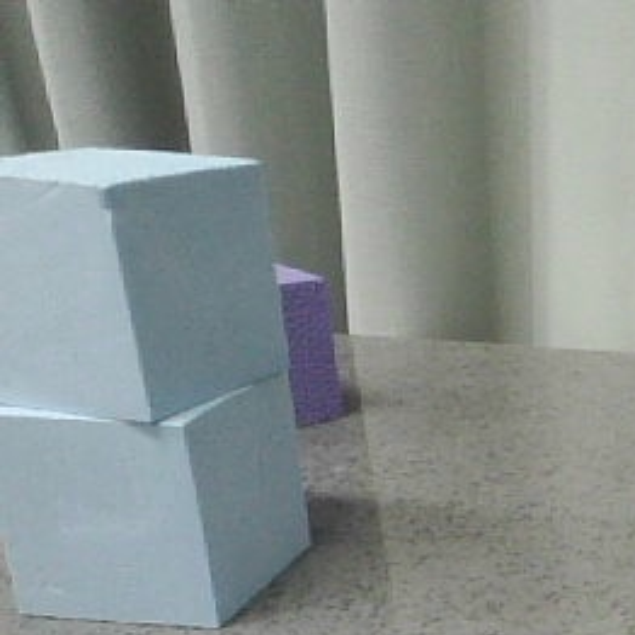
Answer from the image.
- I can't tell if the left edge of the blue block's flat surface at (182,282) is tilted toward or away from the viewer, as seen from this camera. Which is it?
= toward the viewer
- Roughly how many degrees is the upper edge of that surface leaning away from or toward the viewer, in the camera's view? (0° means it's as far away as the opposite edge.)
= 4 degrees toward the viewer
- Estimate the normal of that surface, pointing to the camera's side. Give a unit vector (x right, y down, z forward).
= [0.84, 0.06, -0.54]
